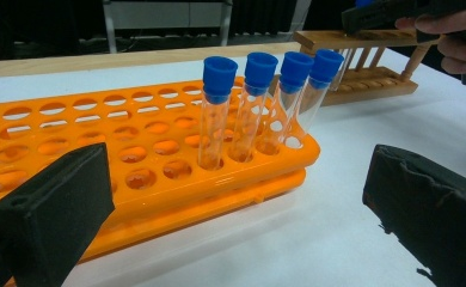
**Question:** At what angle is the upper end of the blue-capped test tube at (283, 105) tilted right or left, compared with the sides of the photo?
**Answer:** 19 degrees right

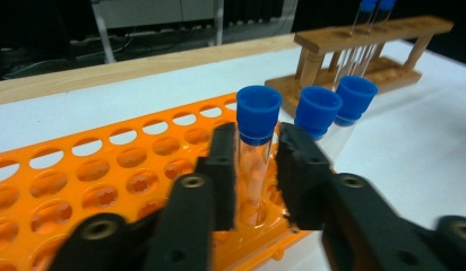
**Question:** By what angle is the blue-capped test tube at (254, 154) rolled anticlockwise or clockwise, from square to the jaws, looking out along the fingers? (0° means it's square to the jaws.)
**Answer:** 2 degrees clockwise

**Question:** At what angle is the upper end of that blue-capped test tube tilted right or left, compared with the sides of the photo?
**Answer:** 6 degrees right

